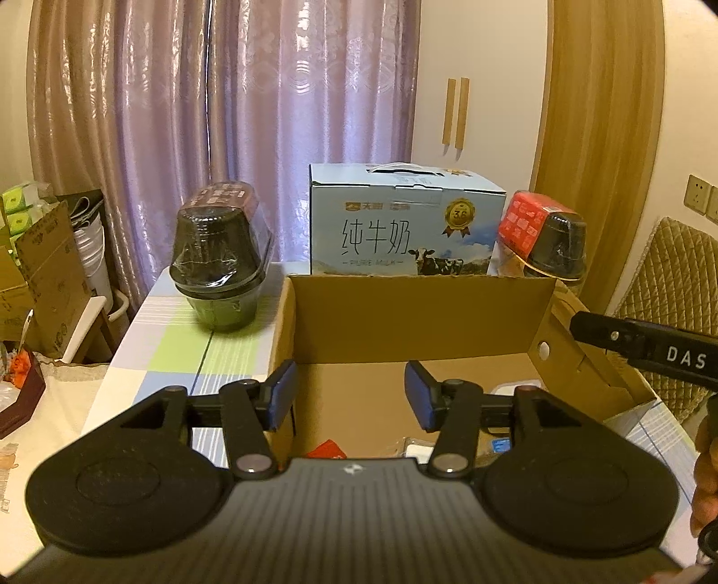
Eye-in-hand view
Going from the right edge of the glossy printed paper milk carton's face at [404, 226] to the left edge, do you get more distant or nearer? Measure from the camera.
Nearer.

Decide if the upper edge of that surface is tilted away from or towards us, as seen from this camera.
Towards.

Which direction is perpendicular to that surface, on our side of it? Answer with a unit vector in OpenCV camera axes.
[0.16, 0.53, -0.83]

